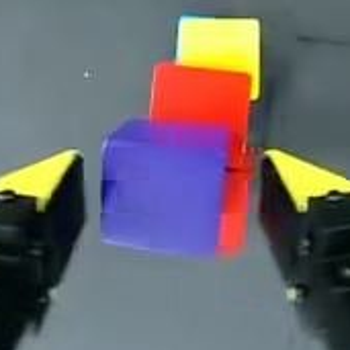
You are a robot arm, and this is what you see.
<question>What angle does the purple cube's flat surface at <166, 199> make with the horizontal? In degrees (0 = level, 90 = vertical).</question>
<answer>7 degrees</answer>
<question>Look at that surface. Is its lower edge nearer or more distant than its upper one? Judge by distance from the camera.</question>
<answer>more distant</answer>
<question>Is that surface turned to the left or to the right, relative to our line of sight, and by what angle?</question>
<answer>5 degrees left</answer>
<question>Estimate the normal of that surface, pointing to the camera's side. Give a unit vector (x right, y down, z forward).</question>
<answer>x=-0.06, y=0.37, z=-0.93</answer>
